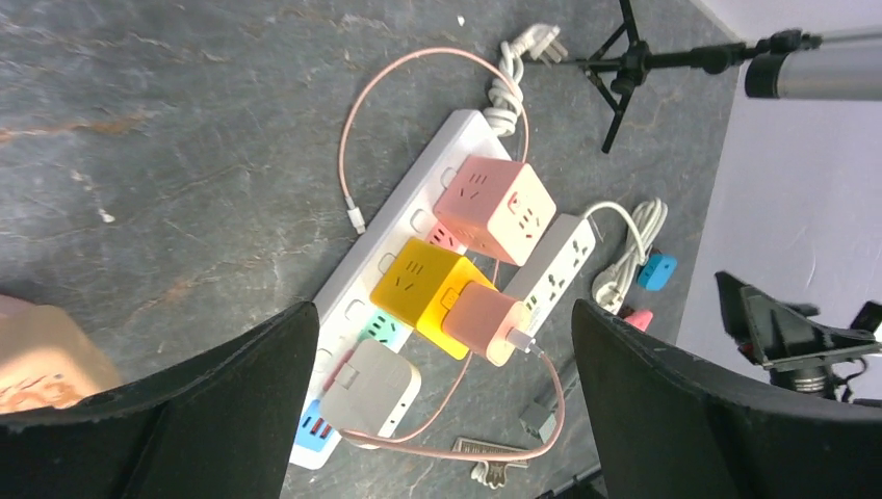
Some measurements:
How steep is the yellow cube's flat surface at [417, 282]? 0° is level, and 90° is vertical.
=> 88 degrees
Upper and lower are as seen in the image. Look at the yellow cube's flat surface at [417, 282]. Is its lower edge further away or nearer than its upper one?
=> Nearer
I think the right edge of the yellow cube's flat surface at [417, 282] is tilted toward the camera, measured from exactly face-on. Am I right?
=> Yes
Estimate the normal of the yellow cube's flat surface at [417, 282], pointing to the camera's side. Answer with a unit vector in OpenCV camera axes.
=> x=-0.54, y=-0.53, z=-0.66
